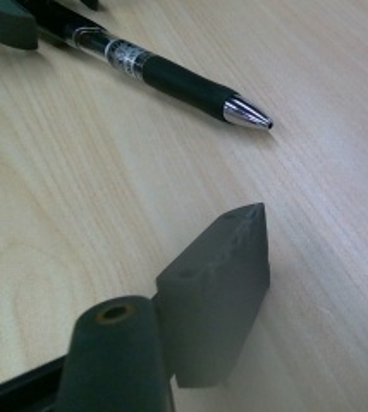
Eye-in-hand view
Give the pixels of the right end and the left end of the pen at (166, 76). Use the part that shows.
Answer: (270, 128) and (19, 2)
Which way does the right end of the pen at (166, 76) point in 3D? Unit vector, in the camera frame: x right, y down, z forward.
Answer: (0.69, 0.45, -0.57)
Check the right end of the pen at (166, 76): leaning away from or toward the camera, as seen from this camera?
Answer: toward the camera
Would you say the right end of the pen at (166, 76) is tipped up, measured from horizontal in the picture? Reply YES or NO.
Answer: NO
